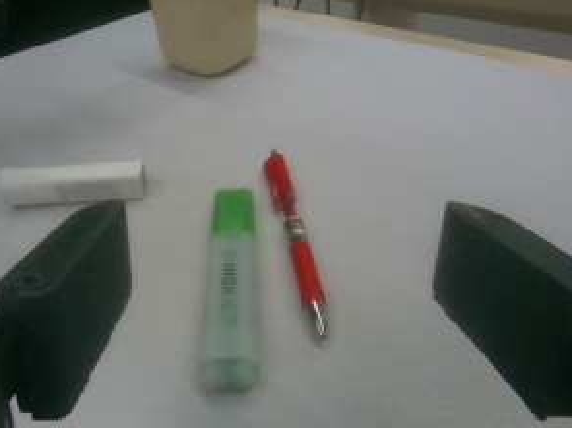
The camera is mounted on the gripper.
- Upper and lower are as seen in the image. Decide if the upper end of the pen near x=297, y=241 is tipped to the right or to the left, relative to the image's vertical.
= left
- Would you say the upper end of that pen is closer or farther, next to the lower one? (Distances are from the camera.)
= farther
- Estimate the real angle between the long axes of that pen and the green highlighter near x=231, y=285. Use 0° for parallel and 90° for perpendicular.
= 6 deg
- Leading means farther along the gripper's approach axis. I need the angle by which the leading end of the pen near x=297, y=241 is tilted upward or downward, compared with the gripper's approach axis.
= up by 20 deg
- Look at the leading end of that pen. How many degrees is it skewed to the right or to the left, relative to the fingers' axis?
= left by 7 deg
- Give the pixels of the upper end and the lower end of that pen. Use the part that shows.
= x=270, y=151 and x=326, y=337
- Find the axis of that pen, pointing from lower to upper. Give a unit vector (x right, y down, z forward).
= [-0.19, -0.64, 0.75]
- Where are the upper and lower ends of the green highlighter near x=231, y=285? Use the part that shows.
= x=234, y=188 and x=227, y=390
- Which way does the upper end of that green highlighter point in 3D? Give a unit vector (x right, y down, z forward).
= [-0.07, -0.65, 0.76]
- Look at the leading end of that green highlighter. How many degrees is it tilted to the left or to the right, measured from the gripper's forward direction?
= 0 deg
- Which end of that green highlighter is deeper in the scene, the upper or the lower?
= upper
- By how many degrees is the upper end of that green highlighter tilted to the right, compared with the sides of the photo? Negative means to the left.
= 2
